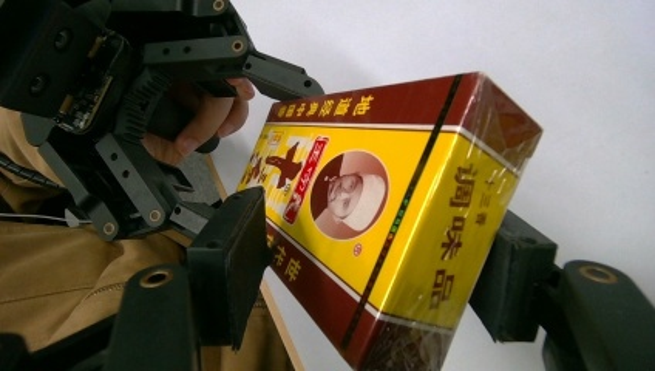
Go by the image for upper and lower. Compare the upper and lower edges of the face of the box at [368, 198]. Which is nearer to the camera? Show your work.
Normal (right, down, forward): x=-0.79, y=-0.33, z=-0.52
Result: The lower edge
